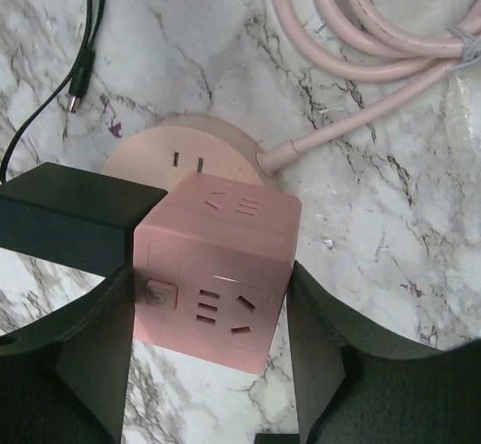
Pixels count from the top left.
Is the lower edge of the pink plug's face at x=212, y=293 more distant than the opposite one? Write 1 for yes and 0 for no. 1
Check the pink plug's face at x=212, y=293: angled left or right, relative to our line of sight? left
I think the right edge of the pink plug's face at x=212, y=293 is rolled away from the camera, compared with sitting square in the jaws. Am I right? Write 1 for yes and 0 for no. 0
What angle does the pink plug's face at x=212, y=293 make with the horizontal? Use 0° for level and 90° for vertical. 4°
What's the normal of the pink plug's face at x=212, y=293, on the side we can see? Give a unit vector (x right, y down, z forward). (-0.17, 0.37, -0.91)
